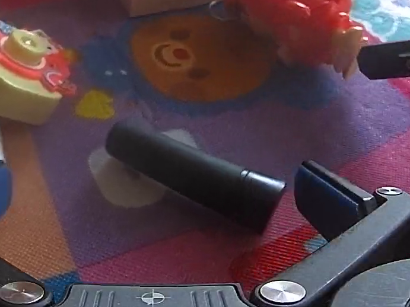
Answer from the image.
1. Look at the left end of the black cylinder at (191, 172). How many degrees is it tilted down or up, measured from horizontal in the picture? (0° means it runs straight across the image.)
up by 26 degrees
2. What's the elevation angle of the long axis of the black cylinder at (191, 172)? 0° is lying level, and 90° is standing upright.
3 degrees
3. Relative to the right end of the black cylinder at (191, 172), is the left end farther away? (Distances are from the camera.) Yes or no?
yes
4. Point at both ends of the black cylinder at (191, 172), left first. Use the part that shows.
(109, 132) and (274, 211)
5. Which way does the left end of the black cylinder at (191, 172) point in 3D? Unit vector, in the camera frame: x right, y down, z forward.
[-0.87, -0.40, 0.30]
